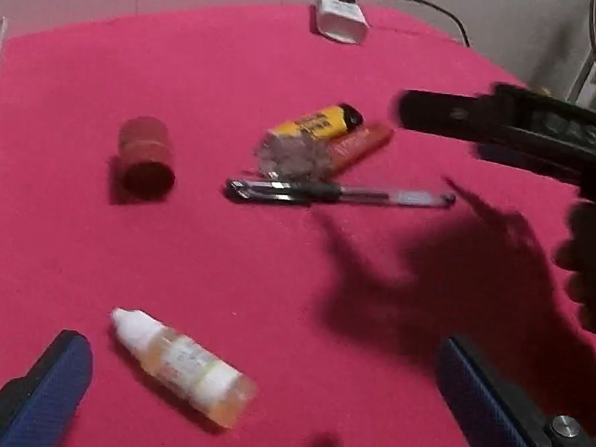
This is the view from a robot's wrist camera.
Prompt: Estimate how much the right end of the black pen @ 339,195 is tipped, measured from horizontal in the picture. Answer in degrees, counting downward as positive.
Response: 3

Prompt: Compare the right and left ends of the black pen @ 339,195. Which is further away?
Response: right

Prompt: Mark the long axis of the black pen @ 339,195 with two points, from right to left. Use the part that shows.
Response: 454,202 and 224,190

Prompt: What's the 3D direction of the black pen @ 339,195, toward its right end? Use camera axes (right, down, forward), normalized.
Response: [0.94, 0.02, 0.34]

